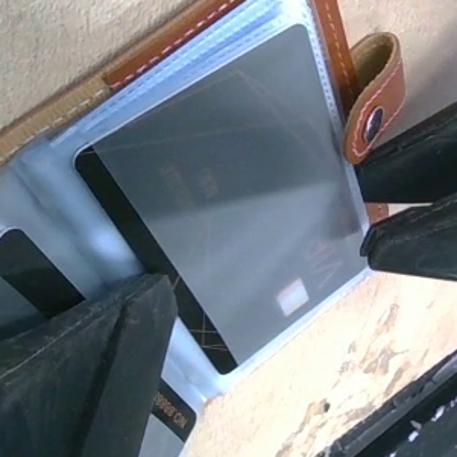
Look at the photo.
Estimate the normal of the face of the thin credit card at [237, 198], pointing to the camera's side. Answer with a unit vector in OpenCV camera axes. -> x=0.59, y=0.42, z=-0.69
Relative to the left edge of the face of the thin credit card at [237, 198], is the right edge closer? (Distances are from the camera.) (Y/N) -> N
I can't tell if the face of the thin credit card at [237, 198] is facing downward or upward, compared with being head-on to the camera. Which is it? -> Downward
